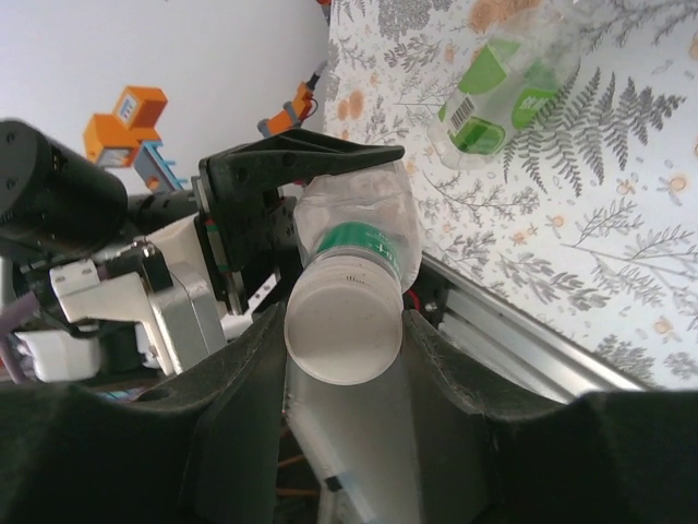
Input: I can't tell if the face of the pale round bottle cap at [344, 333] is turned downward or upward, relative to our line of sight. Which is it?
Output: downward
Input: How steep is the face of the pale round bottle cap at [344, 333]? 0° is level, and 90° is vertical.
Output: 59 degrees
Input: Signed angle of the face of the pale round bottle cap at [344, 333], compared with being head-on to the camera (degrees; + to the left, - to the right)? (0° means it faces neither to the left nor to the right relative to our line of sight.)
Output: 3
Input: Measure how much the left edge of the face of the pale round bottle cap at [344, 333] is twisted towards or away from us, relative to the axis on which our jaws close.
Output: 2 degrees away from us
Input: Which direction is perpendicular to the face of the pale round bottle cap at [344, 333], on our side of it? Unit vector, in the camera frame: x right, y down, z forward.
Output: x=-0.04, y=0.36, z=-0.93
